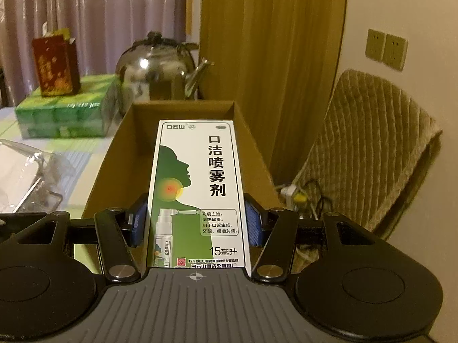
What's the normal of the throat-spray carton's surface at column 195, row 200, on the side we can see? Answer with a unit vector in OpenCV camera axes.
x=0.11, y=-0.60, z=-0.79
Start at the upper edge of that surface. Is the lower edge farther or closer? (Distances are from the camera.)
Closer.
